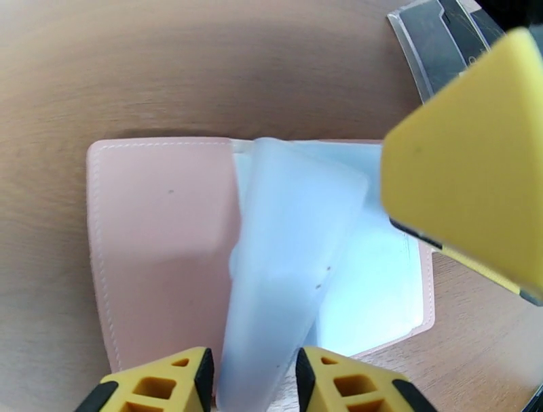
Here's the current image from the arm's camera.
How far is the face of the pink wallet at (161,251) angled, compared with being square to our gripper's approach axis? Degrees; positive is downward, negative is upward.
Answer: -36
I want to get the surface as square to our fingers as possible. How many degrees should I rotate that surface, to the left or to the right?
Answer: turn it 11° to the left
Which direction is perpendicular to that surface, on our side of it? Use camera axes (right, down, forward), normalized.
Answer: x=0.20, y=-0.17, z=-0.96
